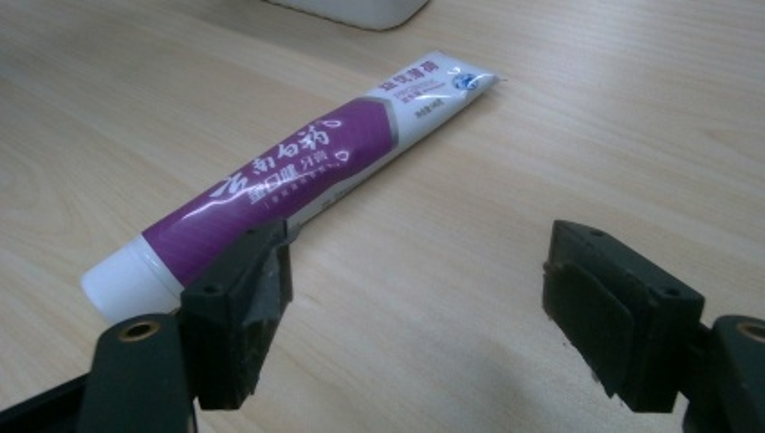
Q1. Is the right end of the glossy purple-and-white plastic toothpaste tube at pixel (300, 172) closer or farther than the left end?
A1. Farther.

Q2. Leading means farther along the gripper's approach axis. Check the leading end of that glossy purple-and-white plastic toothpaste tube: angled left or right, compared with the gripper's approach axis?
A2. Right.

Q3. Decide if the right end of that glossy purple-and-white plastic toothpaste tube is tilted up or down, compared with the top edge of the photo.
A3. Up.

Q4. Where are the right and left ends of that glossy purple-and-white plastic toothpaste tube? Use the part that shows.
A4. (486, 59) and (91, 302)

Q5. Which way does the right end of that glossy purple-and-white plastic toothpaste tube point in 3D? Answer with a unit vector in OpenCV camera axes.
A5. x=0.73, y=-0.55, z=0.41

